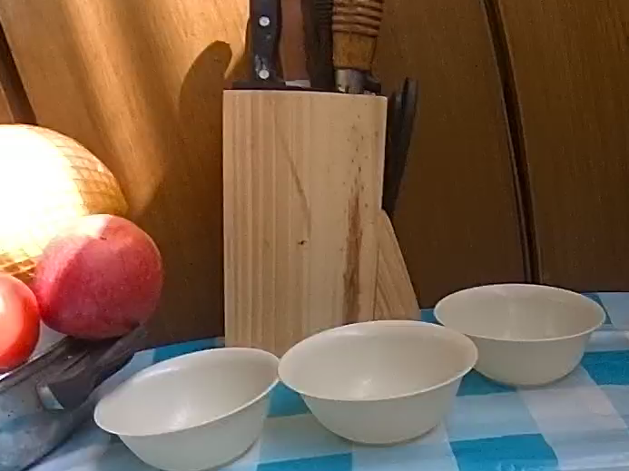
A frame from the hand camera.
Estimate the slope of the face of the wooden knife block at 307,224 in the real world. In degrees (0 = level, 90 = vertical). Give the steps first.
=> Normal (right, down, forward): x=-0.03, y=0.20, z=-0.98
Up: x=-0.18, y=-0.96, z=-0.20
Result: 90 deg
